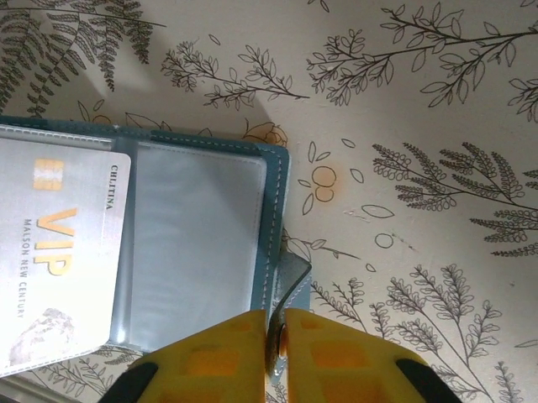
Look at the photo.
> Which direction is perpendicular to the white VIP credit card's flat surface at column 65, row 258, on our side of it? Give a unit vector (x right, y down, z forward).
(0.66, 0.27, -0.70)
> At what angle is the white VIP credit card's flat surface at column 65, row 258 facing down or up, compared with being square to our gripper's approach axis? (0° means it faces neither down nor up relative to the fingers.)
3 degrees up
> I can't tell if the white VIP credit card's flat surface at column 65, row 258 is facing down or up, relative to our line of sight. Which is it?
Down
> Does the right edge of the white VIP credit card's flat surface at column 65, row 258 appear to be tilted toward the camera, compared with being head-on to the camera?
No
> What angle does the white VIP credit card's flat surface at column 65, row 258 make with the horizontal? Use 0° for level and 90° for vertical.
57 degrees
